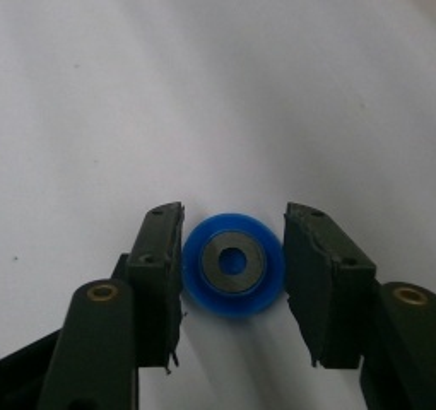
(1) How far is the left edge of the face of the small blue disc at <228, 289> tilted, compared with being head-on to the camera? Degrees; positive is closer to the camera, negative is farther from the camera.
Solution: 3
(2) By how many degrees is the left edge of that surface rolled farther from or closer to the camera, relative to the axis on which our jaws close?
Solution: Farther from the camera by 2 degrees.
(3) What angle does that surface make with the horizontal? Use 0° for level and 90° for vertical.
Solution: 7 degrees.
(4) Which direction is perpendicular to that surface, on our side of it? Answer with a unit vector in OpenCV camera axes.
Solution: [0.02, -0.23, -0.97]
